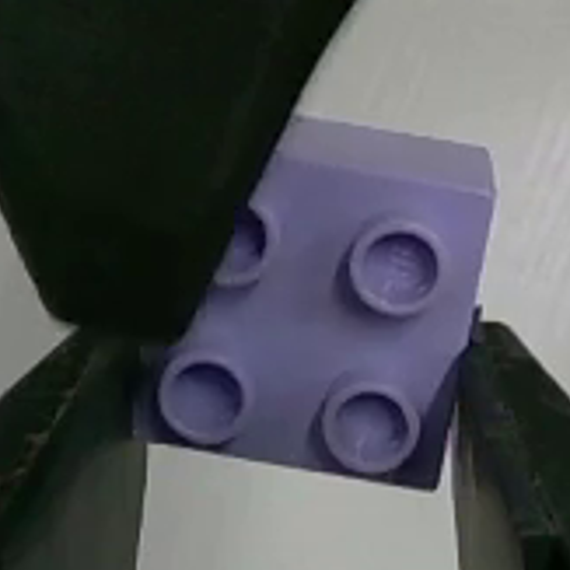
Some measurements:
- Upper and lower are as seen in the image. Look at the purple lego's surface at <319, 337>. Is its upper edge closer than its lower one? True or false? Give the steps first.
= Normal (right, down, forward): [-0.01, 0.36, -0.93]
Result: true
